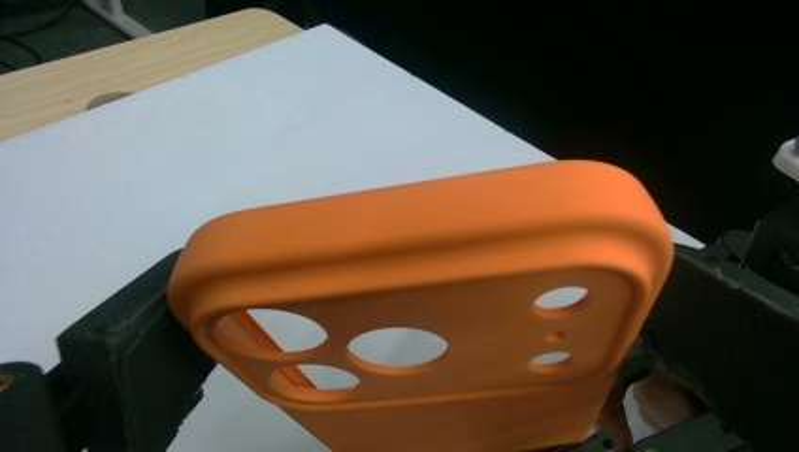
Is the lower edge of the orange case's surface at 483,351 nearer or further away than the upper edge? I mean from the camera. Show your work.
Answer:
Normal (right, down, forward): [0.02, 0.72, -0.69]
Result: further away
